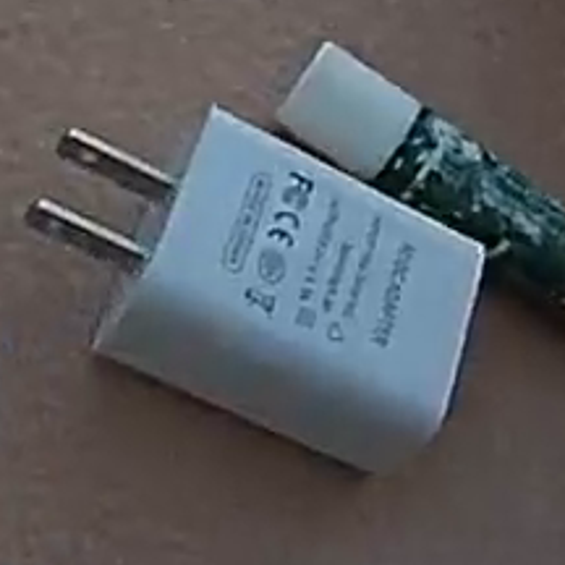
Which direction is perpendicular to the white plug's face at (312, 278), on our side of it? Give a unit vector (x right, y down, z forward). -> x=0.40, y=-0.40, z=-0.83
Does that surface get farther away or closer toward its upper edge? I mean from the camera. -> farther away
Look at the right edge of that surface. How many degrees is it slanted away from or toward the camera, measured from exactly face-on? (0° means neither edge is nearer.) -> 27 deg away
